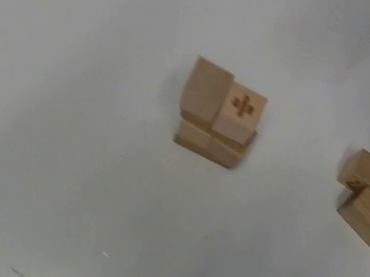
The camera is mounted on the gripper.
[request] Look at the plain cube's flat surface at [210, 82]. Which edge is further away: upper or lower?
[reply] upper
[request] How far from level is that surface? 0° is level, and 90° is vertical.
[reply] 3 deg
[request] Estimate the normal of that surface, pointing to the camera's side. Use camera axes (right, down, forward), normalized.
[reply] [0.18, -0.41, -0.90]
